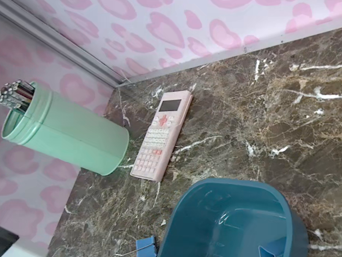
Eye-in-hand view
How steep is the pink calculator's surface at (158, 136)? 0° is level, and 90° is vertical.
1°.
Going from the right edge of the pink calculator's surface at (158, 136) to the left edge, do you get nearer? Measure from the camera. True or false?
False.
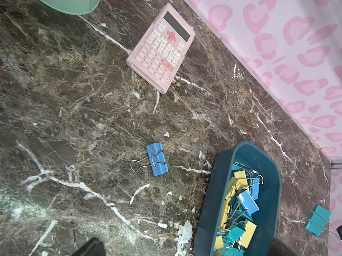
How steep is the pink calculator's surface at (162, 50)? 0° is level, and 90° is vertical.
1°.
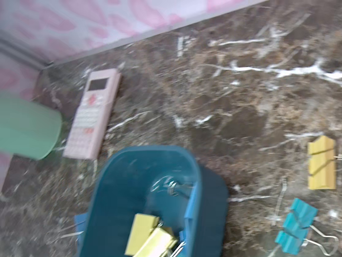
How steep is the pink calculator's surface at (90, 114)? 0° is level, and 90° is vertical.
2°.
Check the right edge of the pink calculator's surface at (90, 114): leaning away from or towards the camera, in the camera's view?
Towards.
